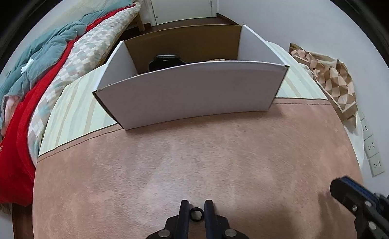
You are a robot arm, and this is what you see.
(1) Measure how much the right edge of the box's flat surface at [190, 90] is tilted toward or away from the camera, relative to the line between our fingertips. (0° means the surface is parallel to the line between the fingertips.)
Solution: away by 8 degrees
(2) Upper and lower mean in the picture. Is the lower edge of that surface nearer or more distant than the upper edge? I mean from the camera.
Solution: more distant
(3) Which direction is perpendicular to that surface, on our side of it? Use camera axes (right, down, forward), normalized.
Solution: (0.13, 0.80, -0.59)
